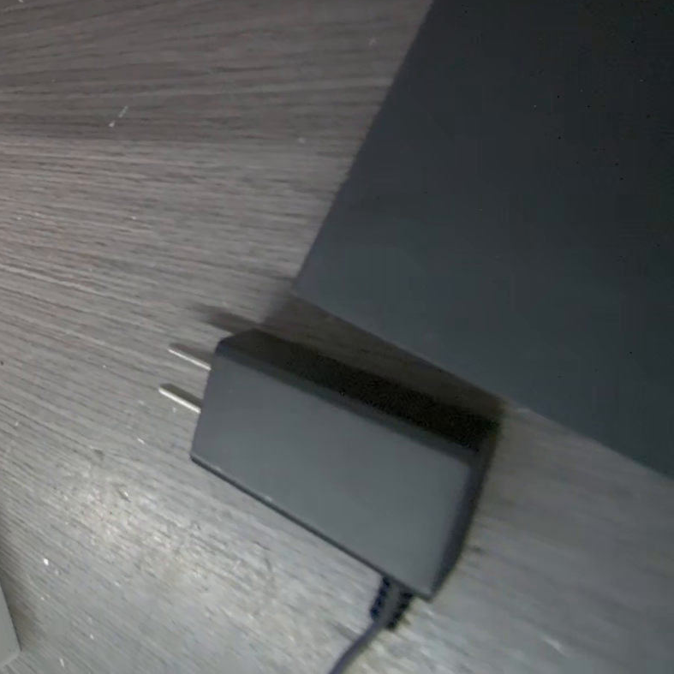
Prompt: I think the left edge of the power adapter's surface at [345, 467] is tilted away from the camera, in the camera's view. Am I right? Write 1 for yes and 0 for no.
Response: 1

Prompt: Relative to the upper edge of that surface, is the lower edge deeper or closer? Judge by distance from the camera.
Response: Deeper

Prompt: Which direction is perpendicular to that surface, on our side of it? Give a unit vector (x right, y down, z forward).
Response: x=-0.28, y=0.16, z=-0.95

